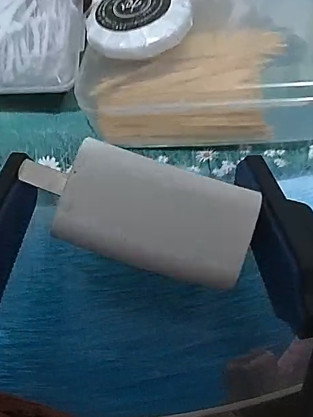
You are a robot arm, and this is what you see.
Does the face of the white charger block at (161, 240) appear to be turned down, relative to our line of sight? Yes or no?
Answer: No
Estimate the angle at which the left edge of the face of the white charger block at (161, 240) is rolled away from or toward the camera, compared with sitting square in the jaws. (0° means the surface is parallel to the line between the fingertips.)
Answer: Away from the camera by 3 deg
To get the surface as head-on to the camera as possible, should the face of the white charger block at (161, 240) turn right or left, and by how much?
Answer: Turn it left by 1 deg
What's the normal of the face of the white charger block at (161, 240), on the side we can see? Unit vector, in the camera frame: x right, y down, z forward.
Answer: (0.00, -0.32, -0.95)
